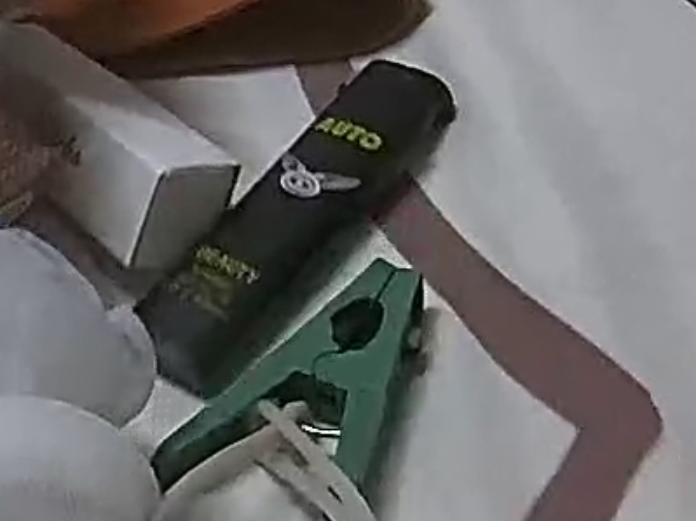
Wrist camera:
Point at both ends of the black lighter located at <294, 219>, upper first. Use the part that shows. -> <426, 67> and <156, 367>
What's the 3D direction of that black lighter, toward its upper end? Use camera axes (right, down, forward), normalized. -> (0.56, -0.64, 0.52)
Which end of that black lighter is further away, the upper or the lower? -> Upper.
